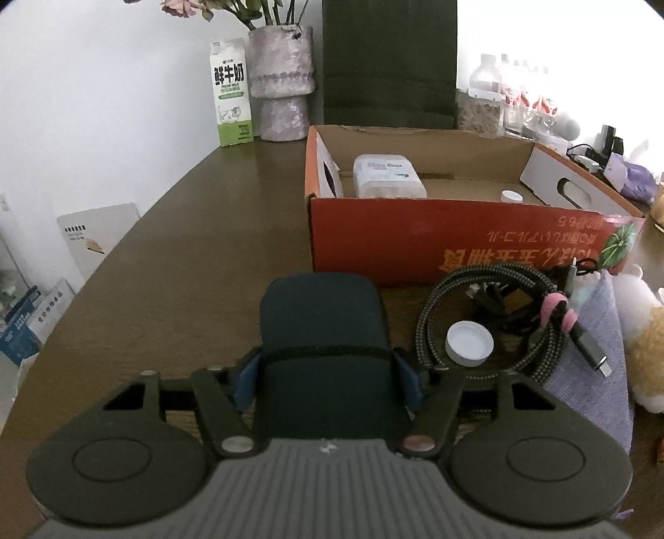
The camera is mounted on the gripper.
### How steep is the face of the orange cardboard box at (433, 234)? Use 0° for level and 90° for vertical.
88°

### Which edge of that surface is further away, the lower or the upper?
the lower edge

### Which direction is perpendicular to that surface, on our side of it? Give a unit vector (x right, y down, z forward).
x=0.04, y=0.64, z=-0.76

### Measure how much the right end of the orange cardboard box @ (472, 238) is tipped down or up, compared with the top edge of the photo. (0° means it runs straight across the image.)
3° up

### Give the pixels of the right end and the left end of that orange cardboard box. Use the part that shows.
(628, 234) and (310, 248)

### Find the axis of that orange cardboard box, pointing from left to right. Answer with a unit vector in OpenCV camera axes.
x=1.00, y=-0.08, z=-0.01

